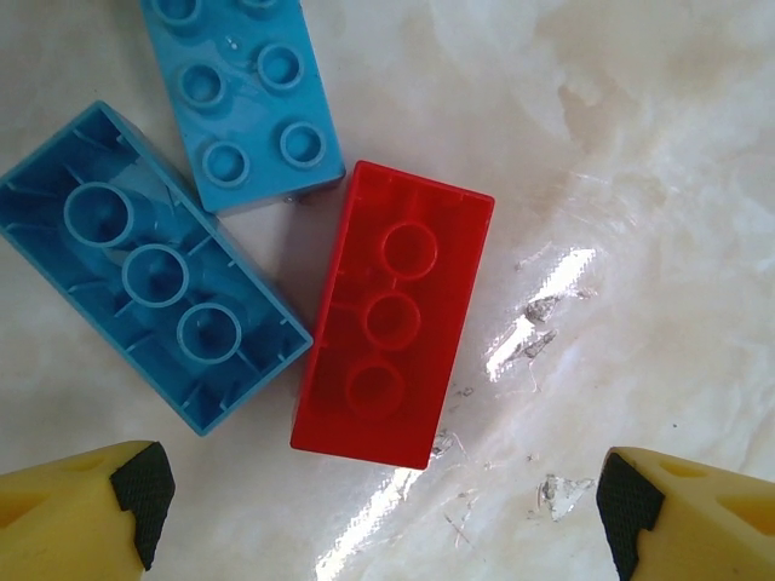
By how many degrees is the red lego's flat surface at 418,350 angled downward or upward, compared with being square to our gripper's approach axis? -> 21° up
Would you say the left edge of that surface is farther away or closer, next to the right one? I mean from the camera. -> Closer
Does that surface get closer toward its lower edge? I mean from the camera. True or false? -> False
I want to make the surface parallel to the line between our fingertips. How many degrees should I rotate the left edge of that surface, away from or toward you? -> Turn it 10° away from me
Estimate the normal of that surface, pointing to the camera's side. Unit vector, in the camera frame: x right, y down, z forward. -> (0.19, 0.08, -0.98)
